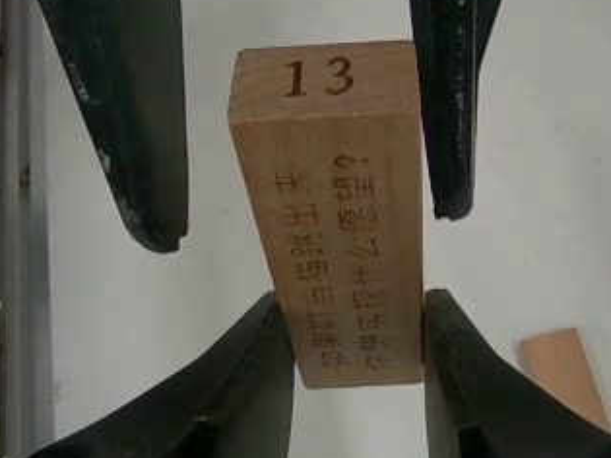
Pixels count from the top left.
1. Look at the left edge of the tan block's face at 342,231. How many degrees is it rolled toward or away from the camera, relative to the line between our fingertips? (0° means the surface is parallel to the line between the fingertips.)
0°
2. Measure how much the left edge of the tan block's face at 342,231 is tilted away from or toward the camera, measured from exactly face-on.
3° away
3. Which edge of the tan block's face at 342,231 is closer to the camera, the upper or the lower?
upper
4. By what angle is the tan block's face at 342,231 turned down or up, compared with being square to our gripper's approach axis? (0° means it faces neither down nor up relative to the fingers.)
2° up
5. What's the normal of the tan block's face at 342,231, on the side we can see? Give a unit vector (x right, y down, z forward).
(-0.06, 0.76, -0.65)
